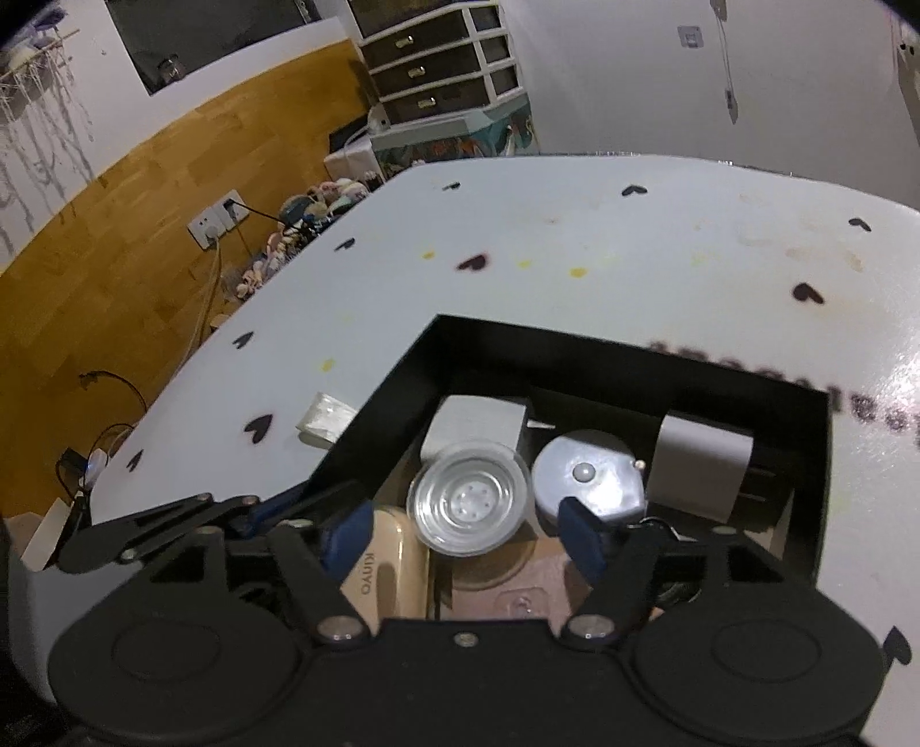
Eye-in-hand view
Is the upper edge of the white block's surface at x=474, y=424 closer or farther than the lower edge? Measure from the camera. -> farther
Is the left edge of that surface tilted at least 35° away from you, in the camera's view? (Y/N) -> N
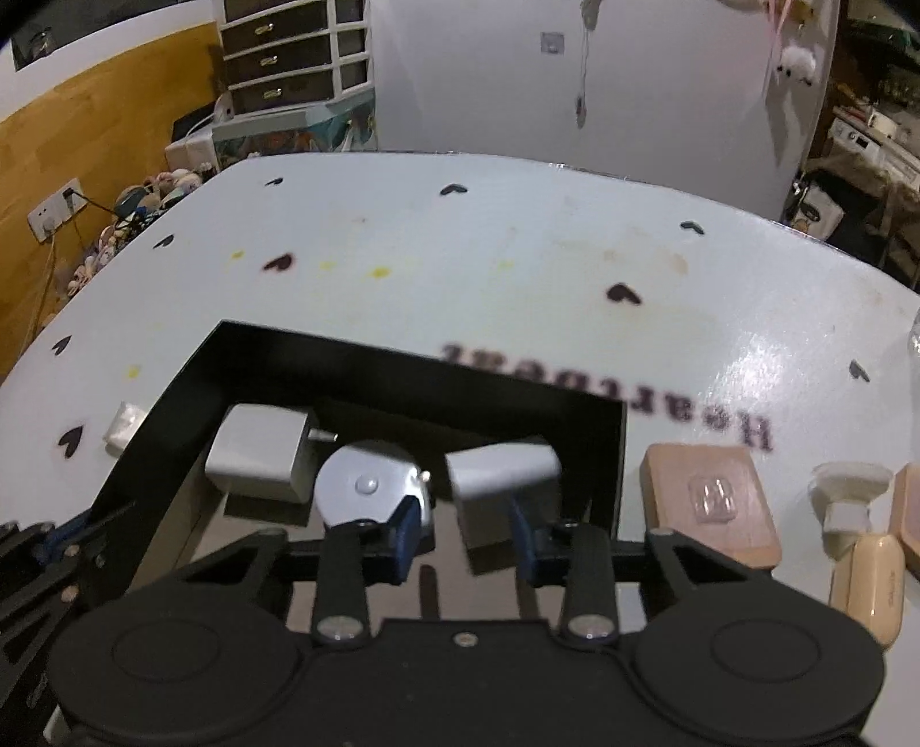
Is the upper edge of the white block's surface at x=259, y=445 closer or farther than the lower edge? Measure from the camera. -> farther
